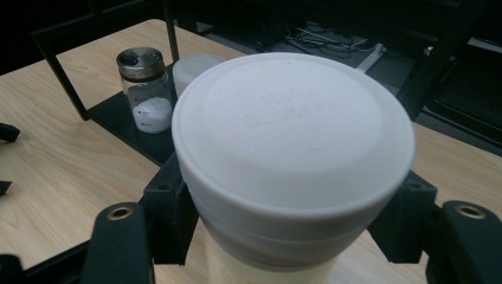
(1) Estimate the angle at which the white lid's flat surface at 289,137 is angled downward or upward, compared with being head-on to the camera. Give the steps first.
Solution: Normal (right, down, forward): [0.02, -0.62, -0.78]
Result: Upward by 40°
